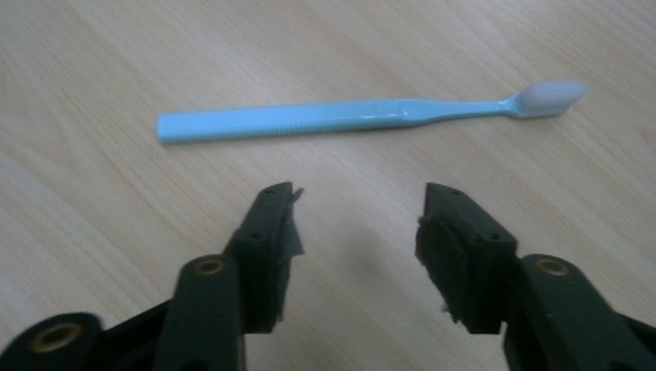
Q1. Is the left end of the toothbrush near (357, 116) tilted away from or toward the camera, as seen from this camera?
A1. toward

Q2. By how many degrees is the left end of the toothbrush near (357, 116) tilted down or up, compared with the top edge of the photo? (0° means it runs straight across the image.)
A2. 4 degrees down

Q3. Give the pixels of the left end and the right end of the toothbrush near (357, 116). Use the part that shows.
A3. (156, 130) and (584, 102)

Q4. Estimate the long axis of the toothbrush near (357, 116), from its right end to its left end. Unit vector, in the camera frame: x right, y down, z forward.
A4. (-0.99, 0.09, -0.12)

